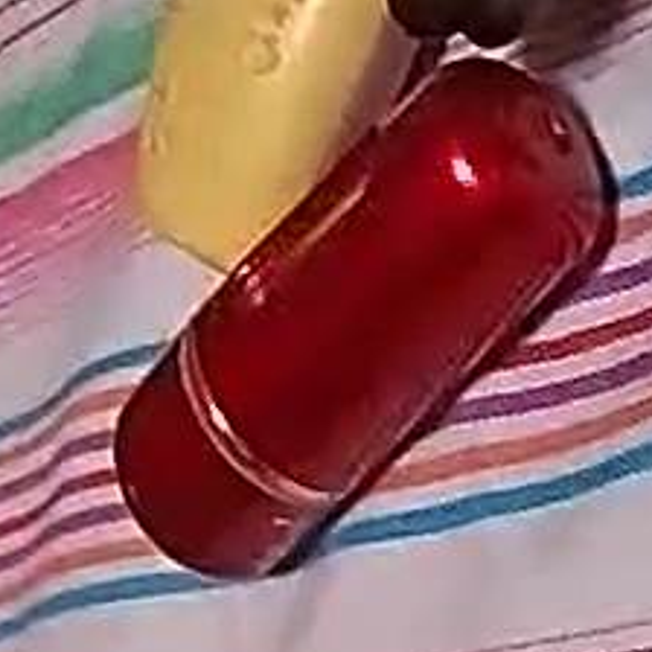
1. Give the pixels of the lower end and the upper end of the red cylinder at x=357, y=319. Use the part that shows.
x=161, y=553 and x=568, y=93
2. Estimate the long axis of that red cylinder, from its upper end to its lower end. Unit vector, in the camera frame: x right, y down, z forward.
[-0.61, 0.62, 0.50]
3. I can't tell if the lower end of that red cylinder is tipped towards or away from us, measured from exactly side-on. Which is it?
Away.
